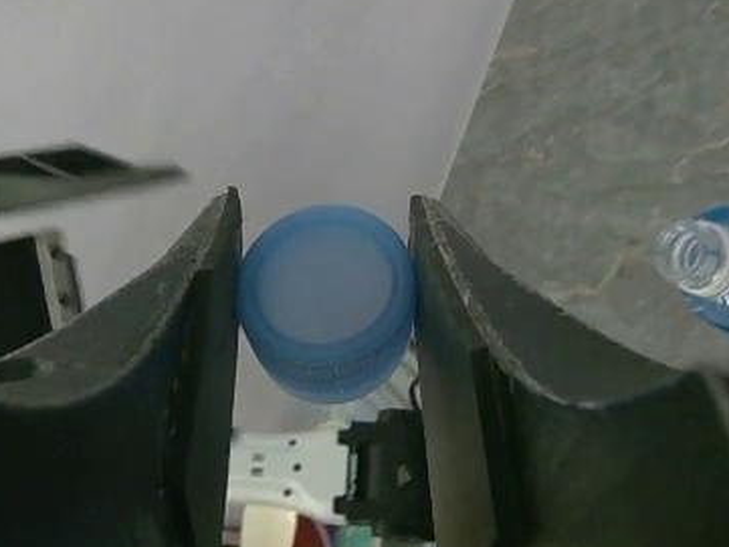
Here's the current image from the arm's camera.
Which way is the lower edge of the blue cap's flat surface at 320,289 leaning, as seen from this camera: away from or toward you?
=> toward
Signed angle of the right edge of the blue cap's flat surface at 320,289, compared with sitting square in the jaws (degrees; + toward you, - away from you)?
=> 3
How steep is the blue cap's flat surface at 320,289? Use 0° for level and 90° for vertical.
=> 56°
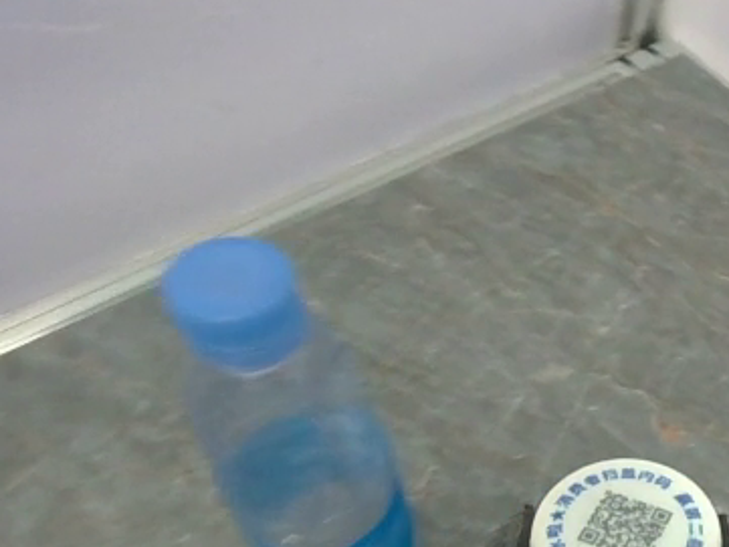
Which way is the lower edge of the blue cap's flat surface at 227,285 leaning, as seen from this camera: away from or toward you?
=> toward
